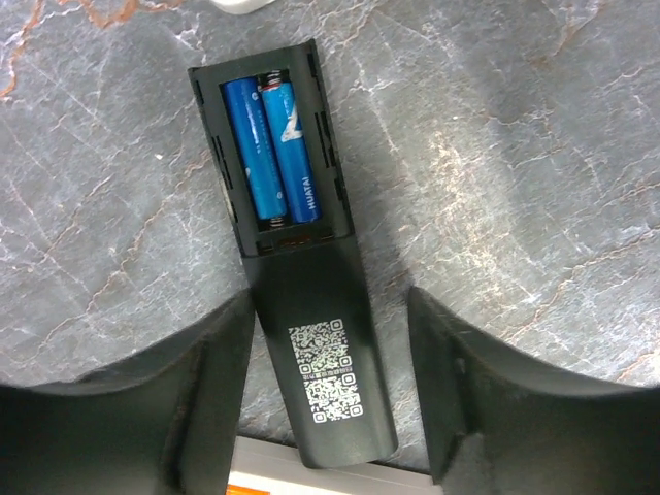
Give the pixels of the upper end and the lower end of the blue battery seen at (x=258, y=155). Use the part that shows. (x=240, y=79) and (x=274, y=226)
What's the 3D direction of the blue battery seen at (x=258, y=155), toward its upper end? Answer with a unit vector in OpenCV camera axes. (-0.20, -0.96, -0.21)
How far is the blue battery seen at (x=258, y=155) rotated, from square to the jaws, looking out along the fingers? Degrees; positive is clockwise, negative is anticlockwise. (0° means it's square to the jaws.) -14
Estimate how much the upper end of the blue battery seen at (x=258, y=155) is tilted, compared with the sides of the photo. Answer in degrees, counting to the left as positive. 13
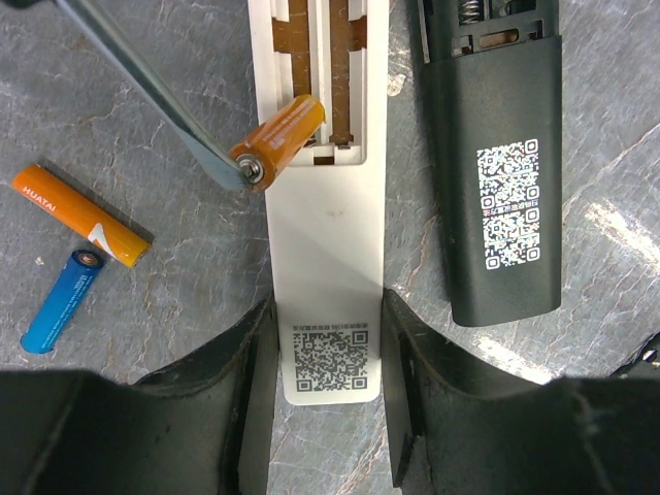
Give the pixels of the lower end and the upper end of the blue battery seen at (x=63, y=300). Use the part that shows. (x=31, y=353) and (x=92, y=252)
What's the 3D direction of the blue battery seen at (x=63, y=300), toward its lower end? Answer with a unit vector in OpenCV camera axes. (-0.61, 0.75, 0.26)
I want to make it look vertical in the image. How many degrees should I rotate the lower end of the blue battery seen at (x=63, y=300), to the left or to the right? Turn it 31° to the right
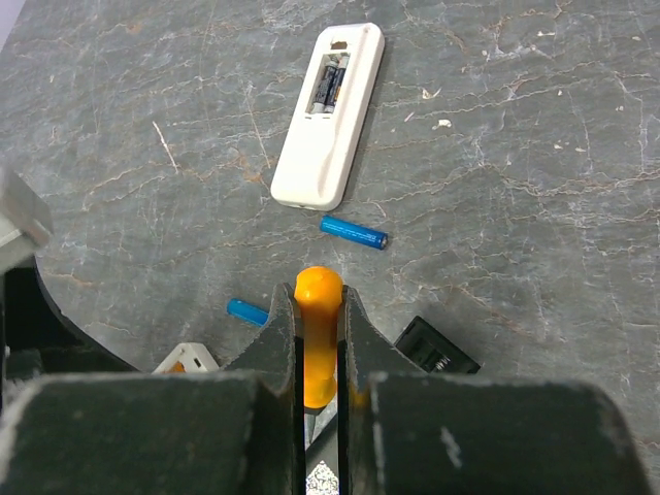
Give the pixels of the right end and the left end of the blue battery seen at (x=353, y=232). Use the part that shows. (x=386, y=243) and (x=320, y=222)
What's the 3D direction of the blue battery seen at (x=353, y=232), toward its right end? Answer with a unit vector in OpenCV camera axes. (0.84, 0.29, -0.45)
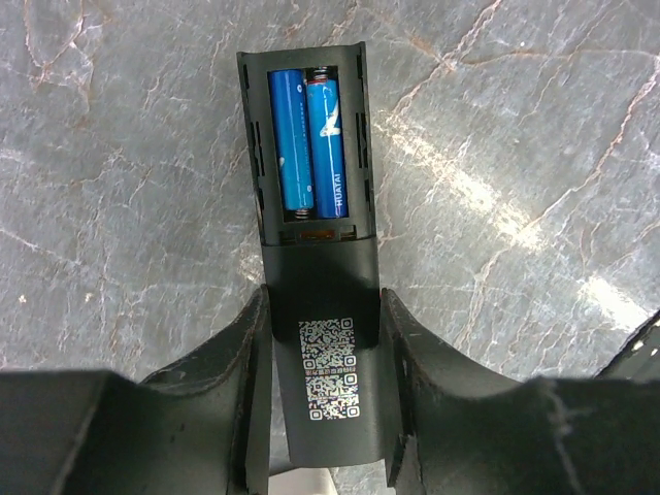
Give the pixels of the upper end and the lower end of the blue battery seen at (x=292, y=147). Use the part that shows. (x=284, y=71) and (x=299, y=218)
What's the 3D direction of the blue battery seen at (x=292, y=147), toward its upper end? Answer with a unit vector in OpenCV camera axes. (-0.09, -0.98, -0.19)
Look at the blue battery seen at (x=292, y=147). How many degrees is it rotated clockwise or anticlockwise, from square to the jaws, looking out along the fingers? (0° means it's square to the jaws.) 6° anticlockwise
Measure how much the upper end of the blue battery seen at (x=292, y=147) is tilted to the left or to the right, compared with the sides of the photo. 6° to the left
